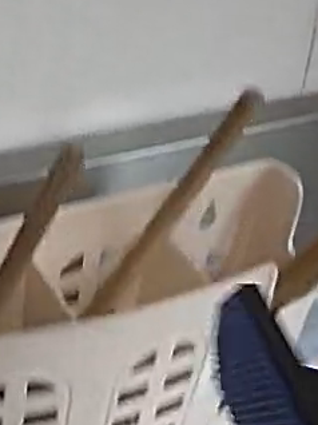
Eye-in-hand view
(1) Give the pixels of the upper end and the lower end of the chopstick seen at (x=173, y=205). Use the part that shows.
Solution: (x=256, y=89) and (x=87, y=319)
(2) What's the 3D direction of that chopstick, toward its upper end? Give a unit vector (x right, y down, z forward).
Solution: [0.55, -0.75, -0.35]
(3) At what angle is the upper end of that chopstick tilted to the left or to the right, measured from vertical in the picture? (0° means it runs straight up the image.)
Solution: right by 36 degrees
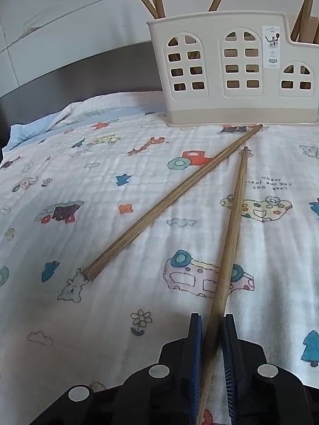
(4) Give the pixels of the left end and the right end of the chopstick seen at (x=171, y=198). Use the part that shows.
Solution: (x=86, y=277) and (x=262, y=125)
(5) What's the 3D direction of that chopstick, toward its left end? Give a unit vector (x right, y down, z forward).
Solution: [-0.67, 0.60, -0.44]
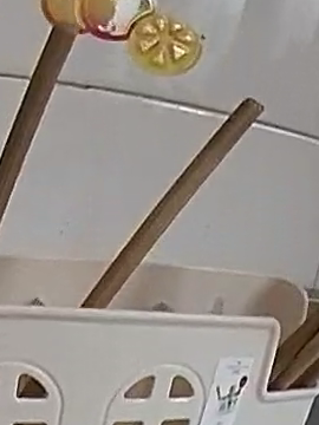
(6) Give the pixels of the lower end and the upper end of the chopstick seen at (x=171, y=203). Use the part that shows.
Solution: (x=89, y=310) and (x=256, y=100)
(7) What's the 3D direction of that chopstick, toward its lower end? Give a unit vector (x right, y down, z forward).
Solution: [-0.60, 0.80, 0.03]
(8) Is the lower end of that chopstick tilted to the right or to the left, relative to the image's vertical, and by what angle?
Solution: left by 39 degrees
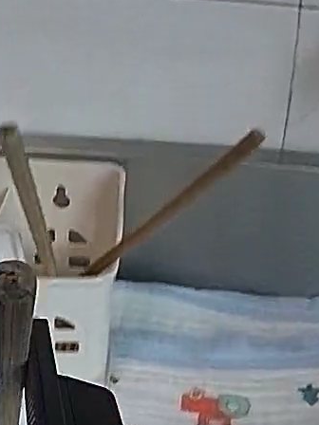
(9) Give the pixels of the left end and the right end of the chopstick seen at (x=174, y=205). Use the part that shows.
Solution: (x=85, y=276) and (x=261, y=132)
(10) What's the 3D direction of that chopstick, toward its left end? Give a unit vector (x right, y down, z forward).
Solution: [-0.57, 0.46, 0.68]
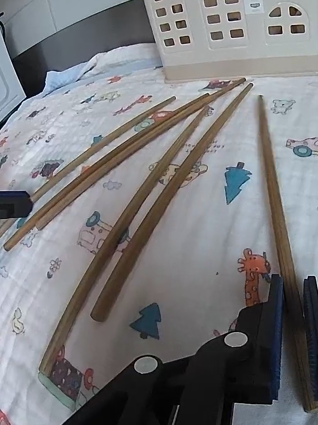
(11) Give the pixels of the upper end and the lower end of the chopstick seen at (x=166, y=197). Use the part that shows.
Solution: (x=251, y=82) and (x=96, y=320)
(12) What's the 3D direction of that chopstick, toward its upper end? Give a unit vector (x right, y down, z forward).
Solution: [0.50, -0.76, 0.42]
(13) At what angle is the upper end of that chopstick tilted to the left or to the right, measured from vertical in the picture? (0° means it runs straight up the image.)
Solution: right by 33 degrees
